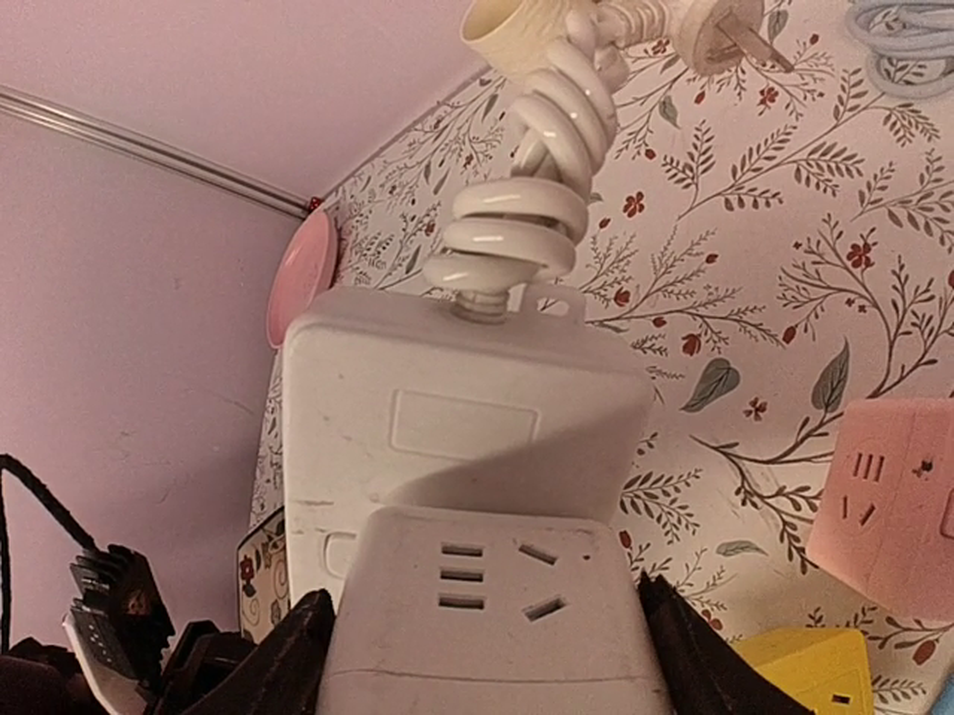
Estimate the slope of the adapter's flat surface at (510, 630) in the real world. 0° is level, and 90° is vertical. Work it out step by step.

Normal (right, down, forward): [0.10, -0.93, -0.36]
Up: [-0.74, -0.24, -0.62]
Result: 68 degrees

